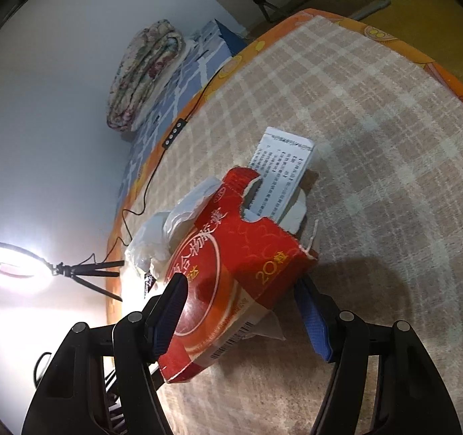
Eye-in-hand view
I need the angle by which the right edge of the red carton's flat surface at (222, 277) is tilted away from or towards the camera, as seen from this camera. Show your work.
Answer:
Normal (right, down, forward): x=-0.59, y=-0.34, z=-0.73
Result: 39 degrees towards the camera
